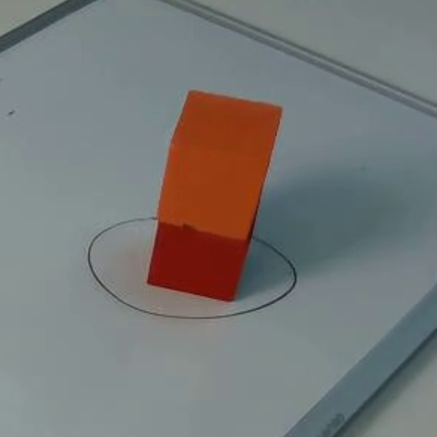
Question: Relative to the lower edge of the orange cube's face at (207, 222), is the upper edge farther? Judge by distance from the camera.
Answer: No

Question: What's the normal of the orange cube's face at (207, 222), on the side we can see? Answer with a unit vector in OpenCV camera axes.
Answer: (-0.16, 0.61, -0.78)

